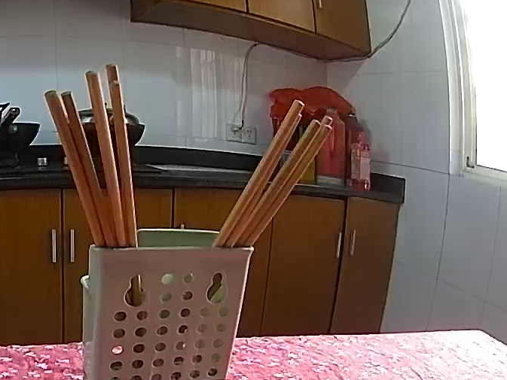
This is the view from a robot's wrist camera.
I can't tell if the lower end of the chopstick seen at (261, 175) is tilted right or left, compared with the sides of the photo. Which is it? Left.
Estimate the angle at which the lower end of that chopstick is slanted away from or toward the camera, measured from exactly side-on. 8° away.
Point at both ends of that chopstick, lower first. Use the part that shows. (218, 248) and (301, 101)
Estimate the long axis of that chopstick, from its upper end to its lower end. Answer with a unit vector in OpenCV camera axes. (-0.51, 0.84, 0.17)
